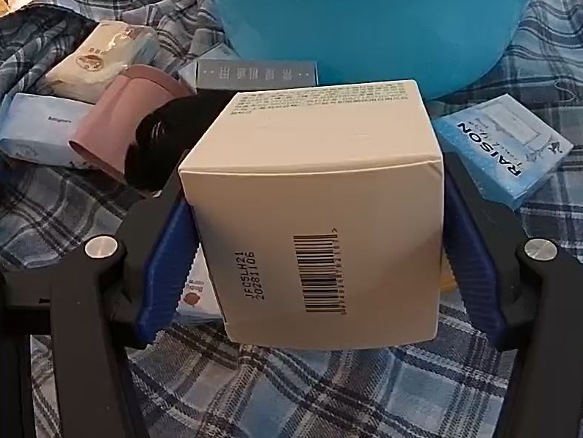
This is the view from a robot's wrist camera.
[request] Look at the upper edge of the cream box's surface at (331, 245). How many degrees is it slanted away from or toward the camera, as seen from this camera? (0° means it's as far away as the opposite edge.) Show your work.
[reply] Normal (right, down, forward): x=-0.12, y=0.55, z=-0.83
Result: 37 deg toward the camera
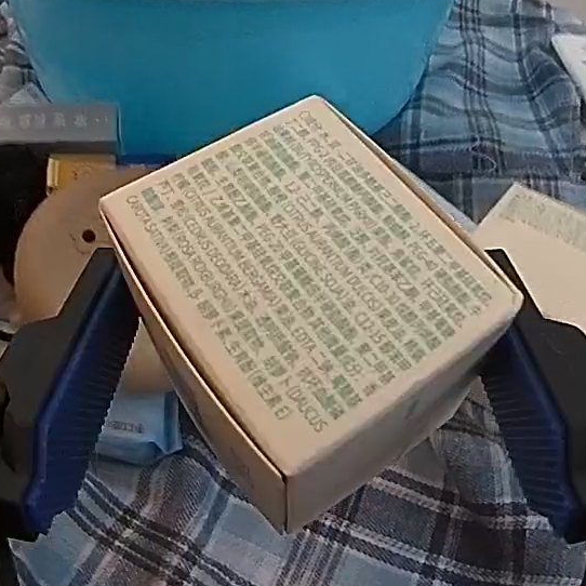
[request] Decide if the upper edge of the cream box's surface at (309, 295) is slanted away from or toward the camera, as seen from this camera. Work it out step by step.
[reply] Normal (right, down, forward): x=0.03, y=-0.46, z=-0.89
Result: away from the camera
